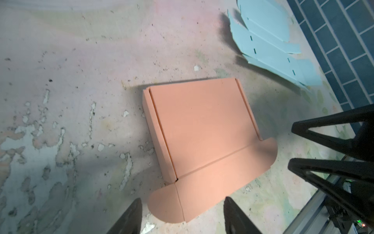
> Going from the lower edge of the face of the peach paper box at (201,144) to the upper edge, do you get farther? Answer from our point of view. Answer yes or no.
yes
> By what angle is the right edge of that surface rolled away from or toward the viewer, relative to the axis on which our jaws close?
21 degrees away
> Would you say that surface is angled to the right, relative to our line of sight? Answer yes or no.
yes
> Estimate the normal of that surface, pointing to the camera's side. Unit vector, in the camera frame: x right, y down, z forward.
x=0.41, y=-0.34, z=-0.85
